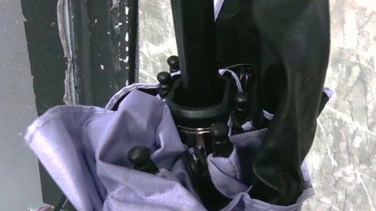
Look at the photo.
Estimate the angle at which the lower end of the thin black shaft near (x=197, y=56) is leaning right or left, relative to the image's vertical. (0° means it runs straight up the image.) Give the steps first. Ends: lower (x=200, y=106); upper (x=194, y=0)
Result: 3 degrees right.
